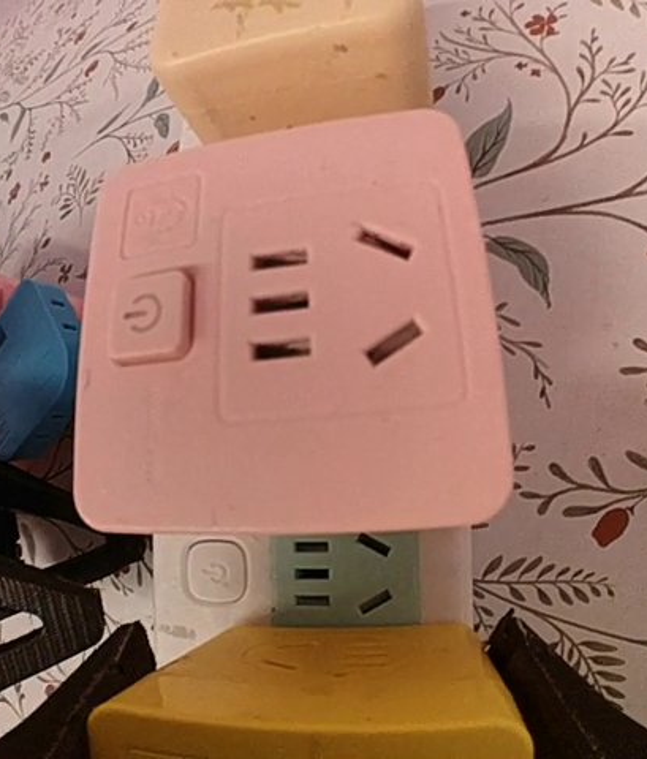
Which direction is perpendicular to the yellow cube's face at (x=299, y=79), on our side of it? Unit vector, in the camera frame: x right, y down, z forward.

x=0.06, y=0.94, z=-0.34

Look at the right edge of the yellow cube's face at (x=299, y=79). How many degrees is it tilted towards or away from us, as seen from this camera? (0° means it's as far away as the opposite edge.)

away by 3 degrees

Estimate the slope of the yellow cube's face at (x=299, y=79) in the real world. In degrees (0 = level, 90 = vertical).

86 degrees

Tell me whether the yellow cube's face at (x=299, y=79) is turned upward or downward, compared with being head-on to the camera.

down

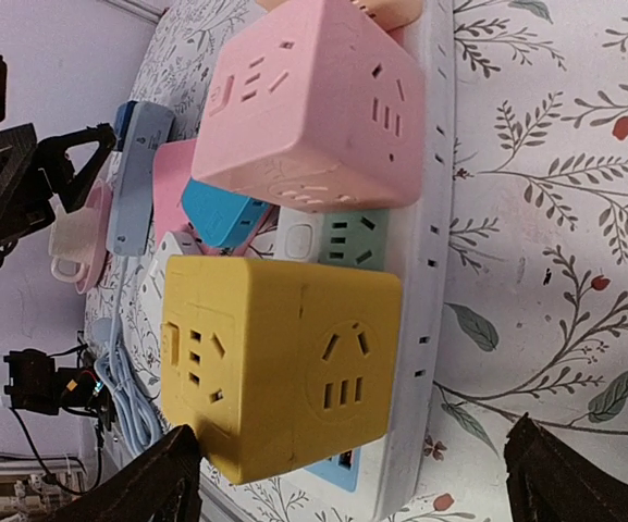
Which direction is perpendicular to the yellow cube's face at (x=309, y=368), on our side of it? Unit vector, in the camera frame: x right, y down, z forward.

x=0.66, y=0.03, z=-0.75

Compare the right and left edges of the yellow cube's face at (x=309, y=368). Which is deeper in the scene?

right

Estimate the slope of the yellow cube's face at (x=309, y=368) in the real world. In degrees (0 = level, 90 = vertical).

85 degrees

